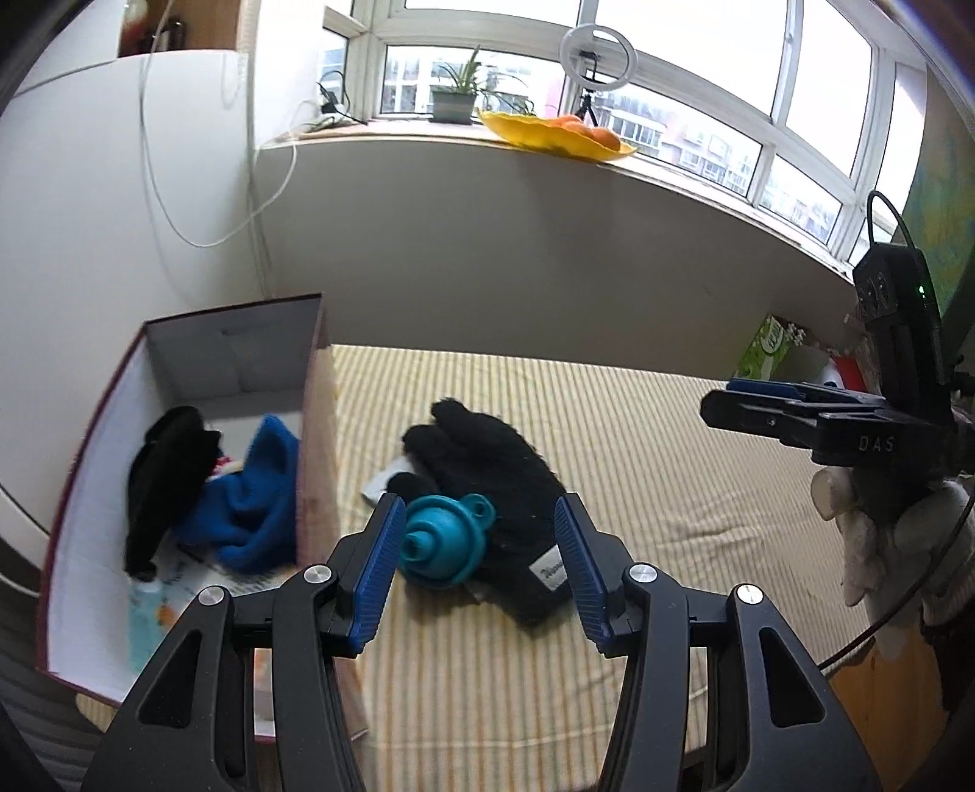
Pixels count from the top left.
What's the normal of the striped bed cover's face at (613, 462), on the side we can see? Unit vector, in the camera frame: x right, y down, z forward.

x=0.14, y=-0.71, z=-0.69

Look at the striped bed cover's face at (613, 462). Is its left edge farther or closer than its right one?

Closer

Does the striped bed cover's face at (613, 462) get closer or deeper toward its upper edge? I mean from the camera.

Deeper

